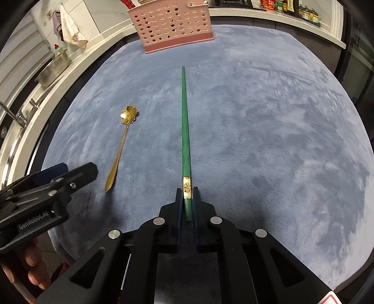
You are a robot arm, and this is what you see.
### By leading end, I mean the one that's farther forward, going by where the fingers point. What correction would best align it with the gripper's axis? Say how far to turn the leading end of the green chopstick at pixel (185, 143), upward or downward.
turn it 48 deg down

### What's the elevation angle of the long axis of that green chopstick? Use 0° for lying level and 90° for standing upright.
1 deg

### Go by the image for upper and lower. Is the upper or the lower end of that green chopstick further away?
upper

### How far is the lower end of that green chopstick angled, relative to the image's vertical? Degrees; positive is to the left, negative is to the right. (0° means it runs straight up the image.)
-2

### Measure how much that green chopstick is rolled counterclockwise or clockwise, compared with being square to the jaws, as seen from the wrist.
3 deg CCW

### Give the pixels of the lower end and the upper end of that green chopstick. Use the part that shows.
(188, 220) and (183, 66)

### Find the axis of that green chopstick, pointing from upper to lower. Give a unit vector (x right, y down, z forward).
(0.03, 0.87, -0.49)

